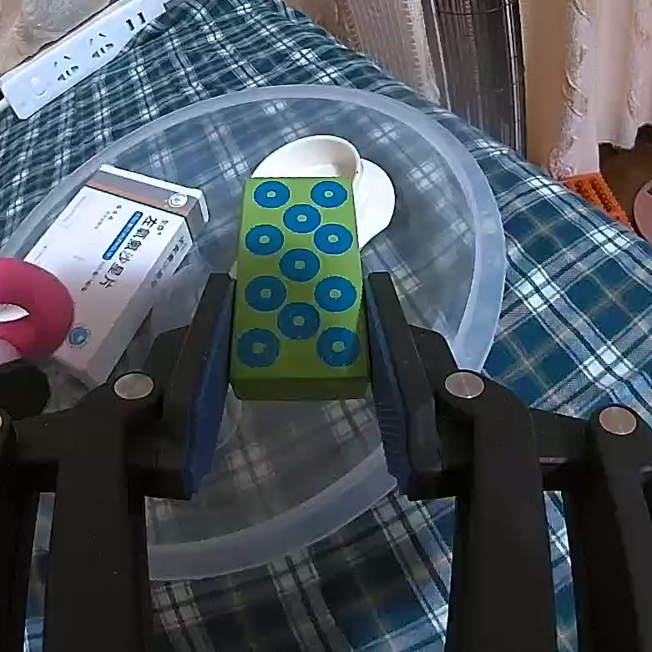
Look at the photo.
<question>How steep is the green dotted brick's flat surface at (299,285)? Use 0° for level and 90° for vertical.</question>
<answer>17 degrees</answer>
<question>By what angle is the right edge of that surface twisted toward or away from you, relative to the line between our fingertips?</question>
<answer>toward me by 2 degrees</answer>
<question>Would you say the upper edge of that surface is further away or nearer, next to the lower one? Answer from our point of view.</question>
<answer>further away</answer>
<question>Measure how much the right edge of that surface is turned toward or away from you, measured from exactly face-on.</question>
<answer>toward me by 3 degrees</answer>
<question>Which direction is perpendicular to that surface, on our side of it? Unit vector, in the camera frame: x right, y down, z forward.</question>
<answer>x=0.00, y=-0.43, z=-0.90</answer>
